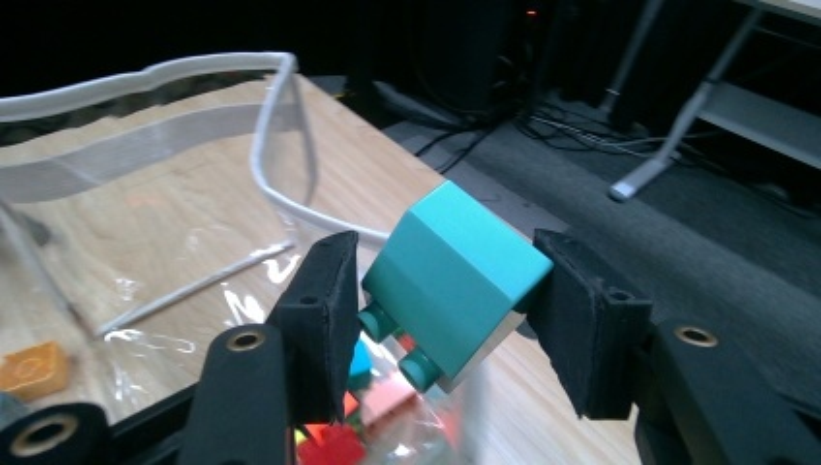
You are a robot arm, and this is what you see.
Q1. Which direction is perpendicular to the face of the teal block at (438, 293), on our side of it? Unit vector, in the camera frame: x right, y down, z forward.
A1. (-0.49, 0.05, -0.87)

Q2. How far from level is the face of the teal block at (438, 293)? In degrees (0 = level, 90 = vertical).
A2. 58°

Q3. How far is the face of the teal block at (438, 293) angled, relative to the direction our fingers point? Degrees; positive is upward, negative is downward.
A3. 14

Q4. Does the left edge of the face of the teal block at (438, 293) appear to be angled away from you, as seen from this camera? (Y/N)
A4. Y

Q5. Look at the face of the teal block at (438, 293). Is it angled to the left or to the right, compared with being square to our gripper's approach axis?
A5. to the left

